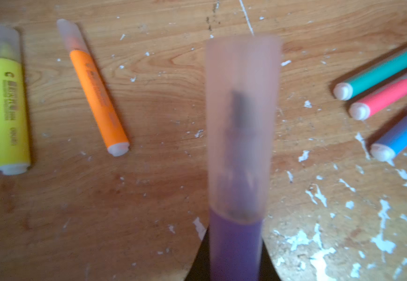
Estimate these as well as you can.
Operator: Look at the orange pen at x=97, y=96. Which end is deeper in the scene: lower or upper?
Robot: Upper
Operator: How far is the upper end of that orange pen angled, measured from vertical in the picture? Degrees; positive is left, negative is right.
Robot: 23
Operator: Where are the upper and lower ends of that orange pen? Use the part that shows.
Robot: x=63, y=19 and x=122, y=154
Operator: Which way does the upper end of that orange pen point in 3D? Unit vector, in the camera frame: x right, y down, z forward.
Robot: x=-0.48, y=-0.85, z=0.23
